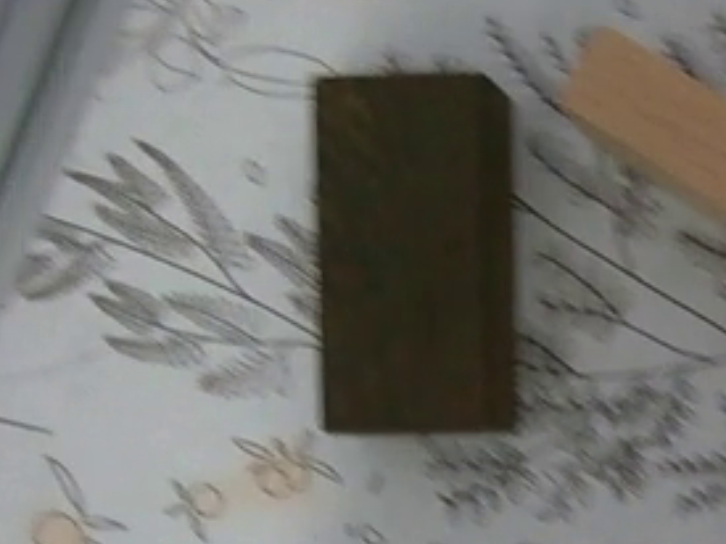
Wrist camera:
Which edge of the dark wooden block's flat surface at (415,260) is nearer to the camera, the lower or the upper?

Lower.

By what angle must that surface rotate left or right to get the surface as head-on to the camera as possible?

Turn it right by 19 degrees.

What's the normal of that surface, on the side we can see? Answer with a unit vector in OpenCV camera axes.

[-0.36, -0.14, -0.92]

